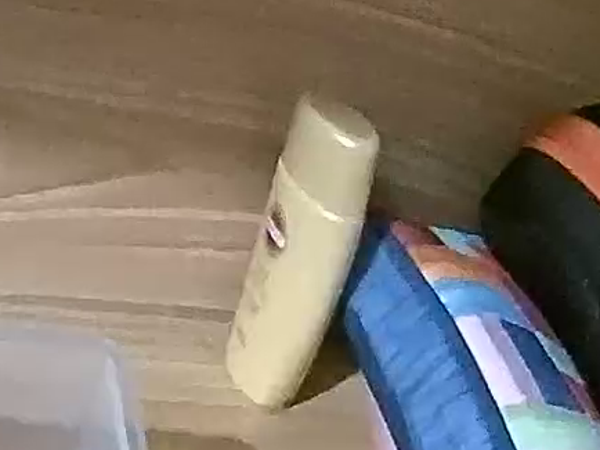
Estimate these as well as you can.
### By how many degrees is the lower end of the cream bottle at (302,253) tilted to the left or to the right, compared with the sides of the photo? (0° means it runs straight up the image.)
to the left by 17°

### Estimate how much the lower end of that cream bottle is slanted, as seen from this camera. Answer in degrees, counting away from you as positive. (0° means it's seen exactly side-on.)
28

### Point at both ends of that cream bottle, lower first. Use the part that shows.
(252,400) and (340,103)

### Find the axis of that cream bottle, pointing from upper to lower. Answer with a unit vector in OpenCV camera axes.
(-0.29, 0.86, 0.42)

